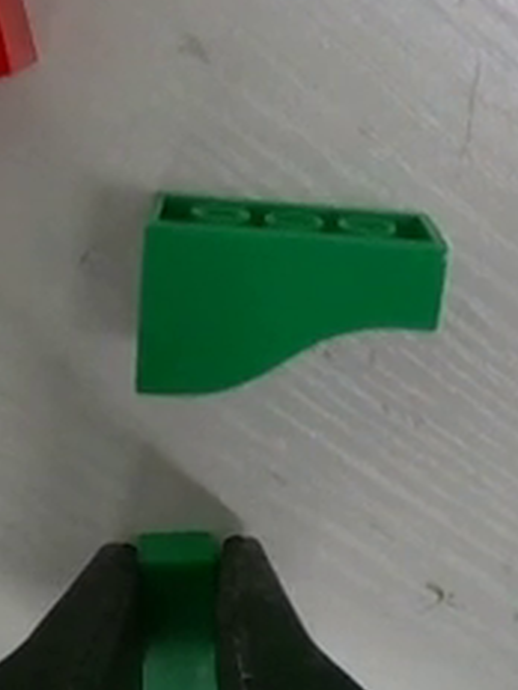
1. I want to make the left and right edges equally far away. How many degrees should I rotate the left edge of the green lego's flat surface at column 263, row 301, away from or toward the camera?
turn it 1 deg away from the camera
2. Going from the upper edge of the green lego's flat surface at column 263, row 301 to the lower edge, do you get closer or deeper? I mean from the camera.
deeper
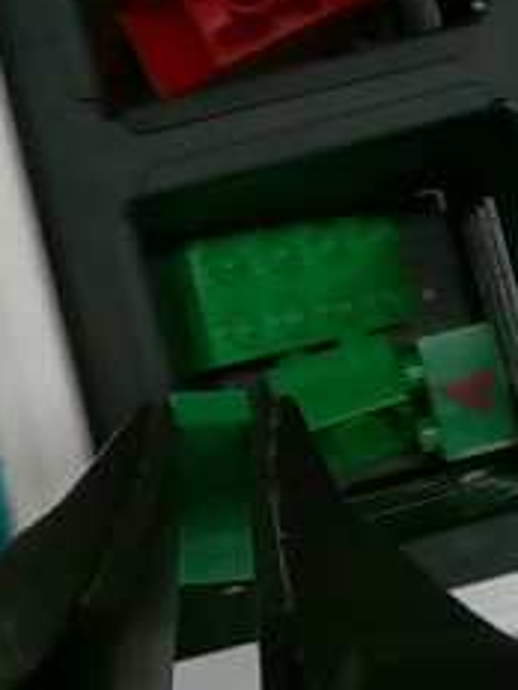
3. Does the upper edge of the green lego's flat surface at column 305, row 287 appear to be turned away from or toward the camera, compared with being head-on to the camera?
away
